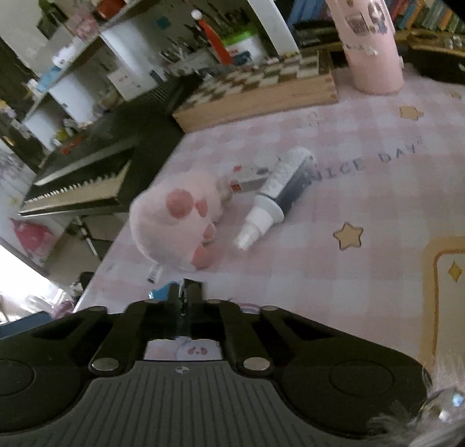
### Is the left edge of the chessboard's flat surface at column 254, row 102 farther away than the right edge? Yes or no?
Yes

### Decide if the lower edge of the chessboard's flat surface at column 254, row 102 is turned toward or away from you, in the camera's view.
Away

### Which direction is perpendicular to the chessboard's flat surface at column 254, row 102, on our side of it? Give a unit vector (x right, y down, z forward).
[-0.39, 0.68, -0.62]

